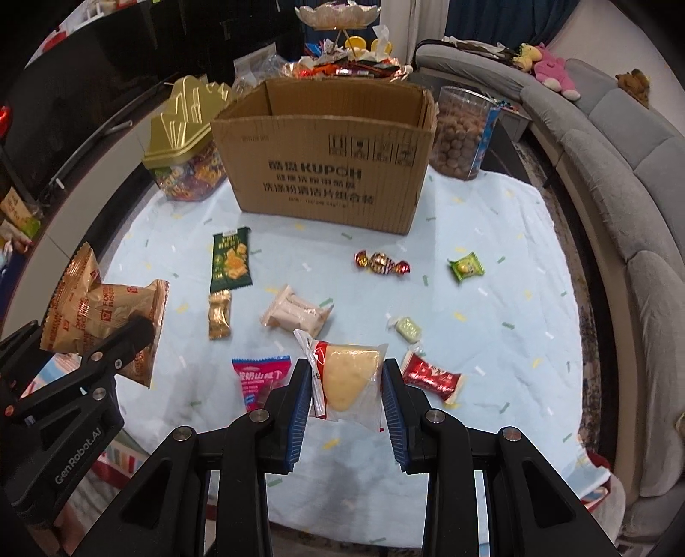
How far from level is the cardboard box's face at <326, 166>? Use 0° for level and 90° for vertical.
89 deg.

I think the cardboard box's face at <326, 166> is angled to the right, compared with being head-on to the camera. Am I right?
Nope.

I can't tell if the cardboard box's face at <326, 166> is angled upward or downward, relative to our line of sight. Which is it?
Downward.

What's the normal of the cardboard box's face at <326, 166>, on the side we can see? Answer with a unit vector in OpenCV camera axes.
(-0.23, 0.85, -0.48)

